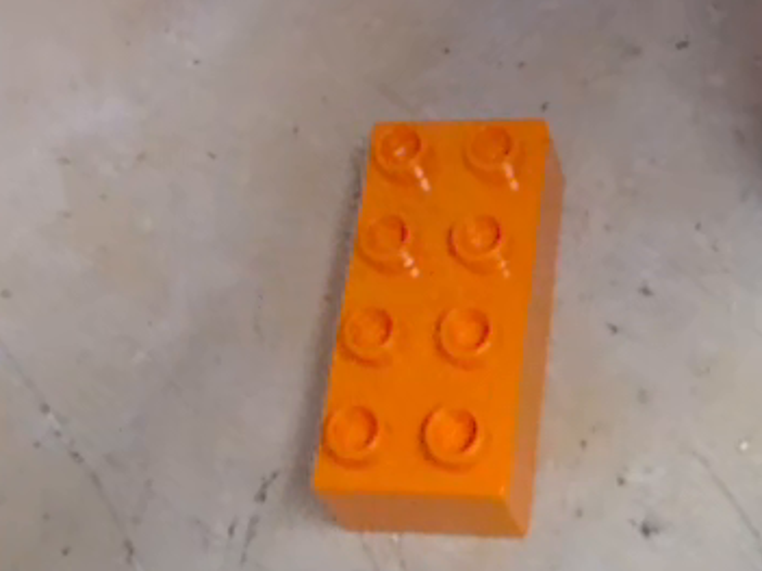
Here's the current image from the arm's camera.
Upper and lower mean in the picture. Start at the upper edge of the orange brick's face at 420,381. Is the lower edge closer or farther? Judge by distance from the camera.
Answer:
Closer.
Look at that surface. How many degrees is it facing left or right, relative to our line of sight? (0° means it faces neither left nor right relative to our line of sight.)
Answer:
14° left.
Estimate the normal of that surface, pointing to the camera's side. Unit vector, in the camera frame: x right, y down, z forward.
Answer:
(-0.24, -0.46, -0.86)
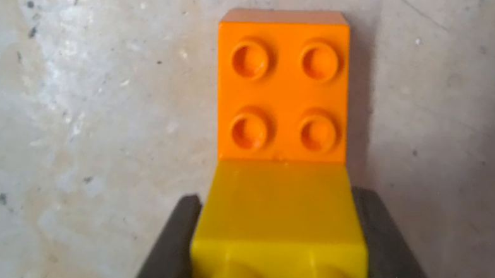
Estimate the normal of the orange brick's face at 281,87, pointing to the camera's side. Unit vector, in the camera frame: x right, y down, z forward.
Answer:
(-0.08, 0.29, -0.95)
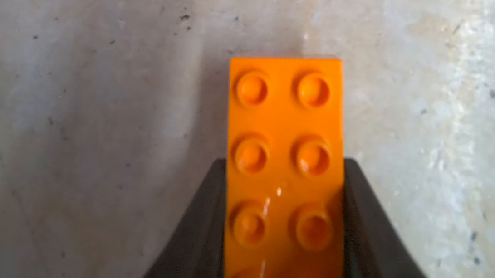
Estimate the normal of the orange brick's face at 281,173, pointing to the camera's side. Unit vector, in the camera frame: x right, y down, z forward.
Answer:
(-0.13, 0.09, -0.99)
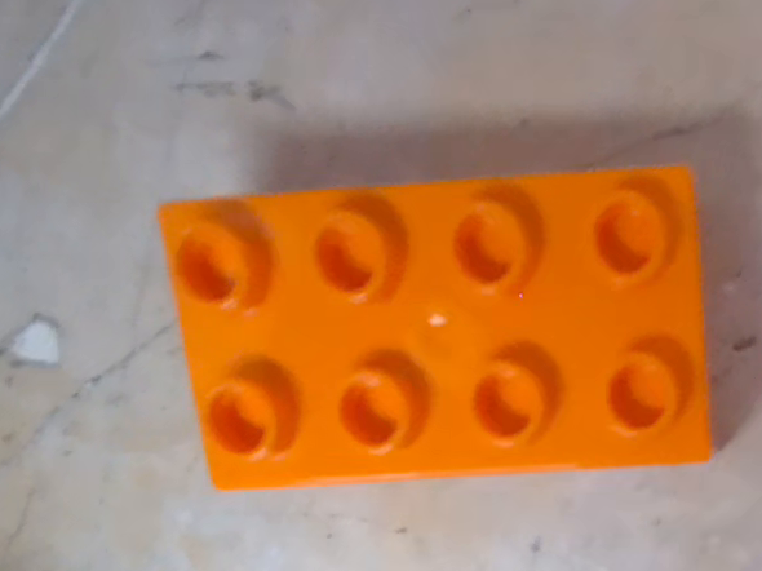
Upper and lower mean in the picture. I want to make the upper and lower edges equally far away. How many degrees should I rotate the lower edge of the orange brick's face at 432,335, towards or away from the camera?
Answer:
Turn it 5° away from the camera.
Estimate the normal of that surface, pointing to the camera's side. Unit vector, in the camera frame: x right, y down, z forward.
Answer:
(-0.35, -0.13, -0.93)
